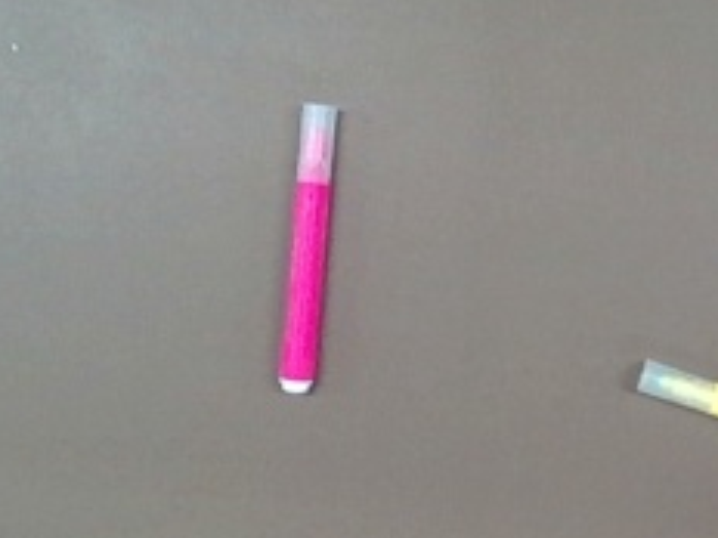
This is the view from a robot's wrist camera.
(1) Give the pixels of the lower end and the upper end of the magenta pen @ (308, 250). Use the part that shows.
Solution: (297, 394) and (320, 104)
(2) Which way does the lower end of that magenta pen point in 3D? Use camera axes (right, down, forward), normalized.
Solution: x=-0.09, y=1.00, z=0.04
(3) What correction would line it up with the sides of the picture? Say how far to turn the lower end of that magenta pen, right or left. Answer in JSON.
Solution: {"turn": "right", "degrees": 5}
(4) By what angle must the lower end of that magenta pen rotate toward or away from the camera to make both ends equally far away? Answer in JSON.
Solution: {"turn": "toward", "degrees": 2}
